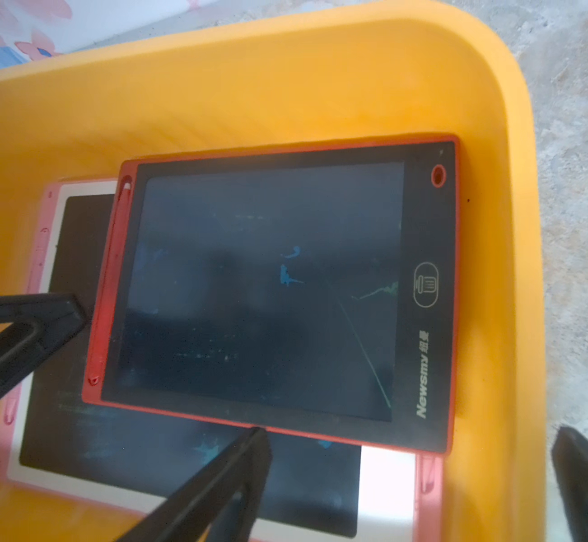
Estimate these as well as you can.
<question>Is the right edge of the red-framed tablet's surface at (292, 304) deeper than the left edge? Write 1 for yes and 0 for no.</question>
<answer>0</answer>
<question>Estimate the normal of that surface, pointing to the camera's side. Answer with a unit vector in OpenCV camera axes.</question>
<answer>[-0.56, -0.12, -0.82]</answer>
